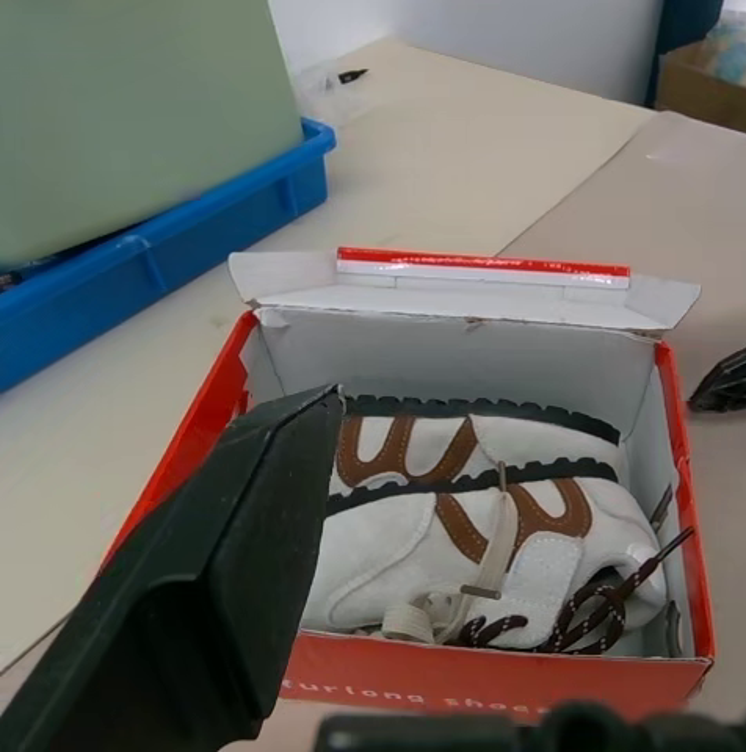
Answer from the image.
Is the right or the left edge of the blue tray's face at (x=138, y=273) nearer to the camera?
left

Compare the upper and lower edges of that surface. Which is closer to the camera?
upper

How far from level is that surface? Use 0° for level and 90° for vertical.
81 degrees

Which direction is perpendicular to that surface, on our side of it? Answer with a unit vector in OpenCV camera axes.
x=0.74, y=0.53, z=-0.41

